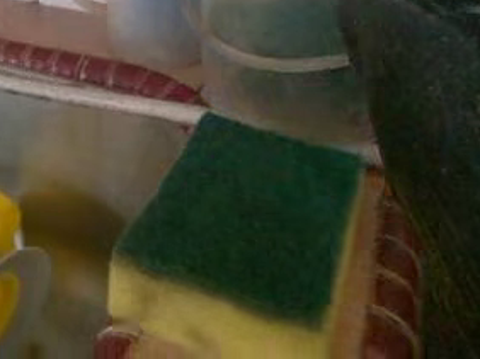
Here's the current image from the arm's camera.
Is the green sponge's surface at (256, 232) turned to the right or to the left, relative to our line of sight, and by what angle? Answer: to the right by 5 degrees
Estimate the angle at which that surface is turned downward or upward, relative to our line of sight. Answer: upward by 47 degrees
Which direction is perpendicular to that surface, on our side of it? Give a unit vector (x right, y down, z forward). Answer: (0.04, -0.77, -0.64)
